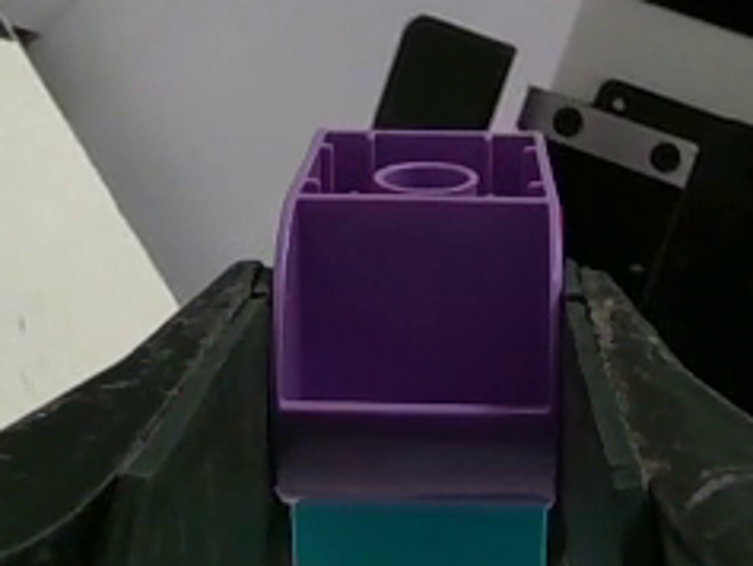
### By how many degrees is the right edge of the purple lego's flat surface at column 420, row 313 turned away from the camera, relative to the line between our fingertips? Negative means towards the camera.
1

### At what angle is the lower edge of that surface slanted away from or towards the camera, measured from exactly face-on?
Away by 2°.

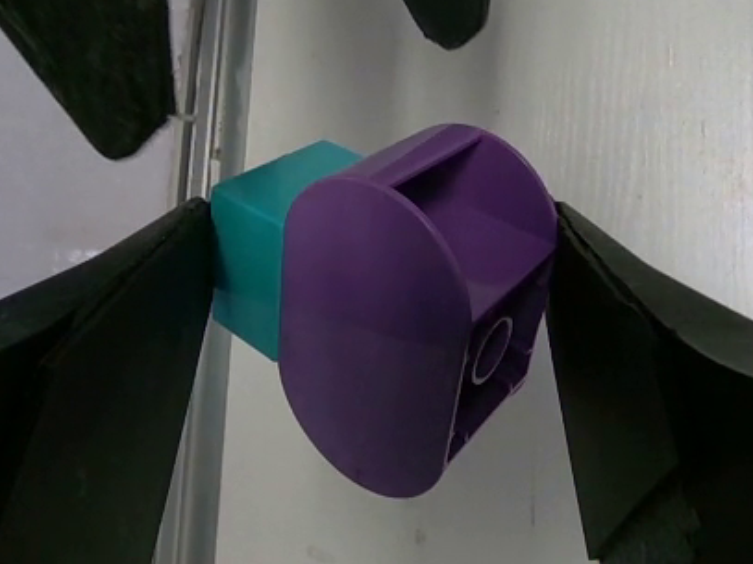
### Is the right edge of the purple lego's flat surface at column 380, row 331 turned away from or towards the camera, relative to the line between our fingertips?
Towards.

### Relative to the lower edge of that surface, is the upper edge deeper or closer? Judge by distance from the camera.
Closer.

